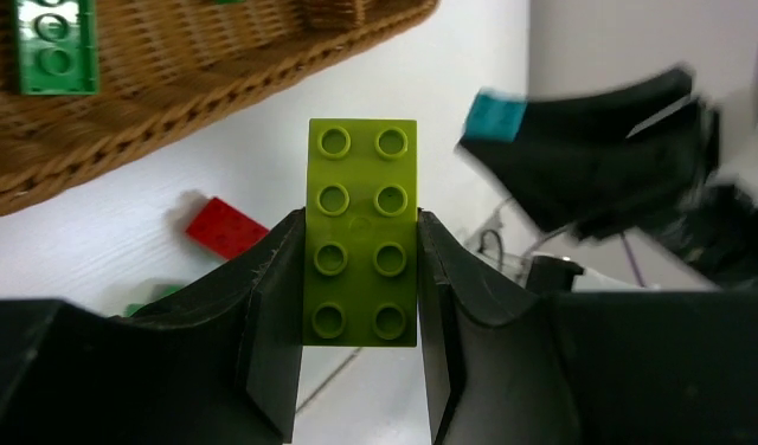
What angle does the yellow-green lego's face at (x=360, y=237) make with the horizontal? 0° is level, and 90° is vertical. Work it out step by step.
Normal (right, down, forward): x=0.03, y=-0.07, z=-1.00
Up: x=0.81, y=0.23, z=-0.54
Result: 57 degrees

